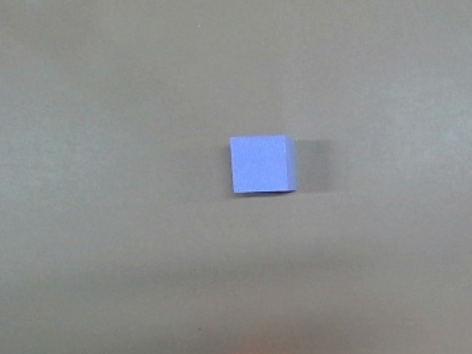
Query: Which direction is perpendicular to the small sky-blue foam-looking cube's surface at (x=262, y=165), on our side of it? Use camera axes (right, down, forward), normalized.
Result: [-0.27, -0.01, -0.96]
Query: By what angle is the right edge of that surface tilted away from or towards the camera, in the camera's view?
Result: towards by 13°
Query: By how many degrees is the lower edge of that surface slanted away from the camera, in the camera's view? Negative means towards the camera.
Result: -2
